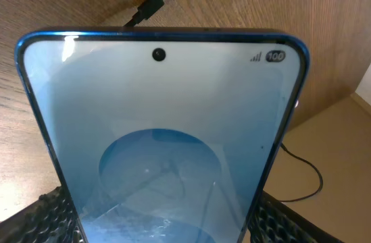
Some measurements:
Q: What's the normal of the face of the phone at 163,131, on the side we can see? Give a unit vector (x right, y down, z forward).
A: (0.05, 0.53, -0.85)
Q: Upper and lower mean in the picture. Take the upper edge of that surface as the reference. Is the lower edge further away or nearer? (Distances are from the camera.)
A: further away
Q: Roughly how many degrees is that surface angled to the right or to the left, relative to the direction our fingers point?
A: left by 1 degree
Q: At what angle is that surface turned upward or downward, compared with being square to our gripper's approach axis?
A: down by 6 degrees
